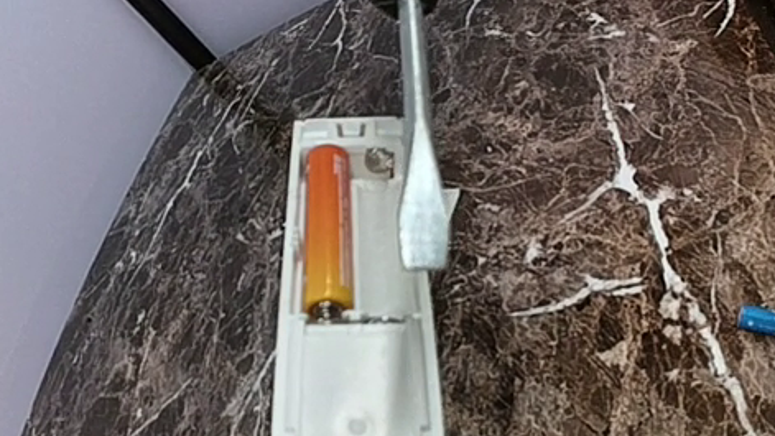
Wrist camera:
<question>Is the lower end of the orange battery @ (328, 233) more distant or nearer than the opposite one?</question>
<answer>nearer</answer>
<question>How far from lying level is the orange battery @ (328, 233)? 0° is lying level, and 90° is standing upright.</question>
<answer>2 deg</answer>
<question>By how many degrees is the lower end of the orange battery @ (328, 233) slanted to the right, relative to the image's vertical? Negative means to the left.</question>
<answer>-1</answer>
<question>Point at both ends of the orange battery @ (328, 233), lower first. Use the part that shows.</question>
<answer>(326, 321) and (330, 145)</answer>
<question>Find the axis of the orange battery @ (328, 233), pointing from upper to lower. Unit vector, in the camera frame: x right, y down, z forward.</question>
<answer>x=0.05, y=0.75, z=-0.66</answer>
